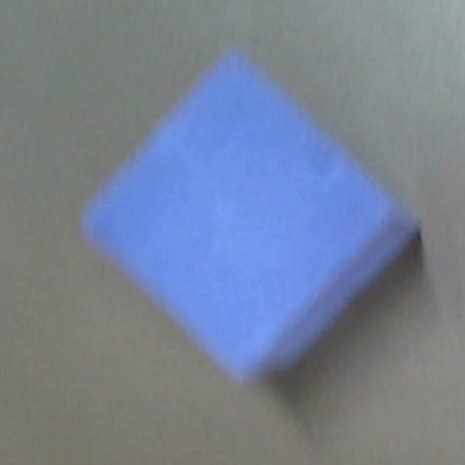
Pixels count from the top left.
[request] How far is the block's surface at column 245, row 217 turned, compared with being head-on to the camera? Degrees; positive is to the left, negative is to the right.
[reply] 17
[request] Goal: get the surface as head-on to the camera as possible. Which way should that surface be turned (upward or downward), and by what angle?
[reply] Turn it downward by 4°
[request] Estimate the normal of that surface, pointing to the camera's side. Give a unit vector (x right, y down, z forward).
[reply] (-0.31, -0.05, -0.95)
